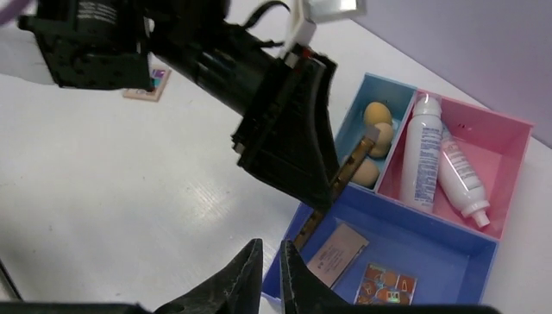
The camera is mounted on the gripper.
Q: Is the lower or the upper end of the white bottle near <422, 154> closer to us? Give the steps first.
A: Ends: lower <415, 211>; upper <428, 95>
Axis, upper to lower (right, down, forward): x=-0.14, y=0.97, z=-0.19
Result: lower
